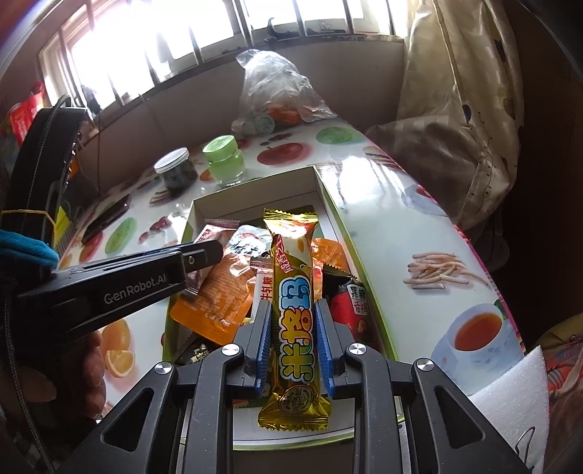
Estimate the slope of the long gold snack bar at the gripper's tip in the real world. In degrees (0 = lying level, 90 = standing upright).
8 degrees
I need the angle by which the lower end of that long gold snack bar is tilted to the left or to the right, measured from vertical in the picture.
1 degree right
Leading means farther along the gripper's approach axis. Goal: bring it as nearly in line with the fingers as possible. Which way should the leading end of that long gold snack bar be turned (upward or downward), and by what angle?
Turn it 43 degrees down
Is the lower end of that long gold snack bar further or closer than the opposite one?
Closer
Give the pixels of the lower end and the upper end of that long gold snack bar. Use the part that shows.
[295, 431] and [290, 209]
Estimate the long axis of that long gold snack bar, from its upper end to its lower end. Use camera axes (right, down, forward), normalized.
x=0.02, y=0.81, z=-0.58
